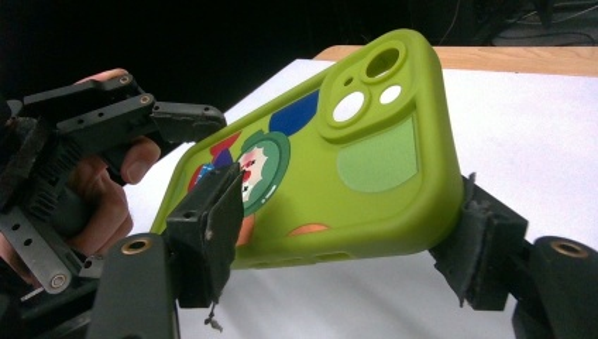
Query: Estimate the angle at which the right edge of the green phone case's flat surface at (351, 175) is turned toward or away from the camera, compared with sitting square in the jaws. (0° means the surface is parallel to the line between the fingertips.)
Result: 44 deg toward
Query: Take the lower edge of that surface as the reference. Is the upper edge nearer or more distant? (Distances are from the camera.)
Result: more distant
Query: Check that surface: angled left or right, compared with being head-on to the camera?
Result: left
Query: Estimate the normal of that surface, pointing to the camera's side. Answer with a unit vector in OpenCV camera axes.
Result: [-0.68, -0.44, -0.58]
